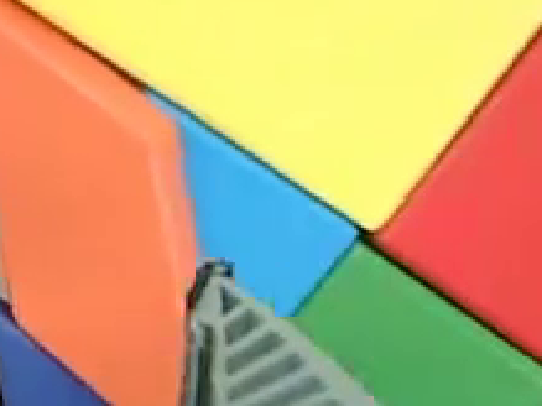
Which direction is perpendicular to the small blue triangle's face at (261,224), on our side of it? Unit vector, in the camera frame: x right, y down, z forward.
x=0.15, y=0.29, z=-0.94
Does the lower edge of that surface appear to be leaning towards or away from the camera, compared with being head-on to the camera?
Away
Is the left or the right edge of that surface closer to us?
Left
